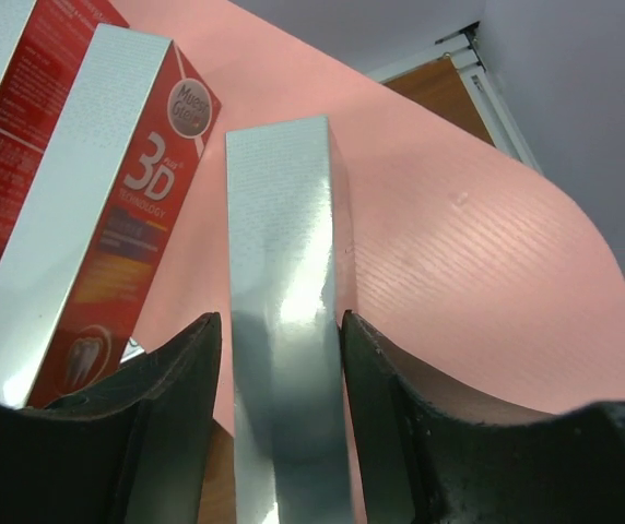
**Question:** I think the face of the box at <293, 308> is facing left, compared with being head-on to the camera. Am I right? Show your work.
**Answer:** Normal (right, down, forward): [-0.16, -0.16, -0.97]
Result: yes

